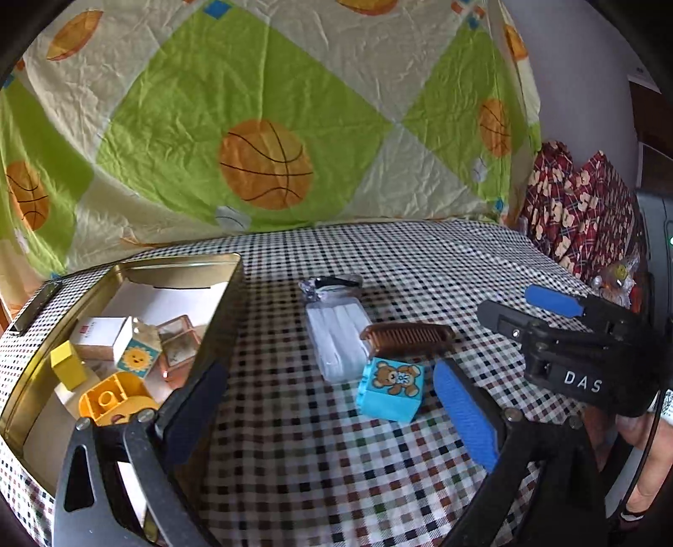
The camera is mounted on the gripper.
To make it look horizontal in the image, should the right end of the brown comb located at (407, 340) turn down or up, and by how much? turn it up by 1°
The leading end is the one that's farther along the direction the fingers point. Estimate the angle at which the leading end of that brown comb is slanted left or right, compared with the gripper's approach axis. right by 67°
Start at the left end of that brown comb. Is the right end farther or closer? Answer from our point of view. farther
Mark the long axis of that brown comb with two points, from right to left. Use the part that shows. (455, 341) and (360, 339)
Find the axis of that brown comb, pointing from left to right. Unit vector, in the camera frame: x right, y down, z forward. x=0.87, y=0.17, z=0.46
